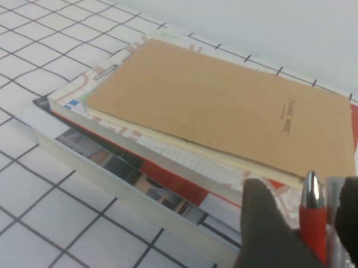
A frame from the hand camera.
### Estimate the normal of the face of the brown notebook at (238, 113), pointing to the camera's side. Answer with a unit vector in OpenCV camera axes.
x=0.13, y=-0.75, z=-0.64

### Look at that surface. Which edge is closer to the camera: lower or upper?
The lower edge.

